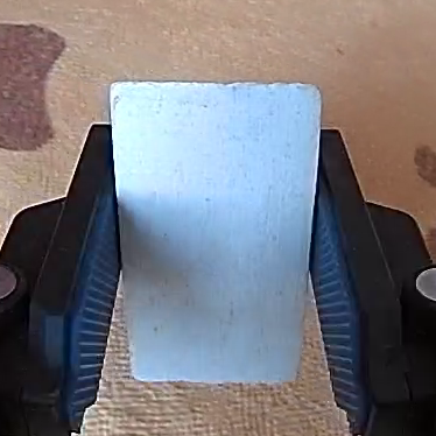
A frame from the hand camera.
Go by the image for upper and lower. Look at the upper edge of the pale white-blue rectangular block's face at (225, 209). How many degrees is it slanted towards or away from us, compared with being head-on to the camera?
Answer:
33° towards
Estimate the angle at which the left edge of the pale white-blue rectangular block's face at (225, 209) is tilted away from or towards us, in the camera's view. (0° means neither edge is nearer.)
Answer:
2° towards
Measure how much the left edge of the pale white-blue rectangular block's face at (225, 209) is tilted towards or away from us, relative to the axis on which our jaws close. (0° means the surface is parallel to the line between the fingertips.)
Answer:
0°
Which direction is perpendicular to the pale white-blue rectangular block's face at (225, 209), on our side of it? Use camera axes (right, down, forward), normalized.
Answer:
(0.01, 0.56, -0.83)
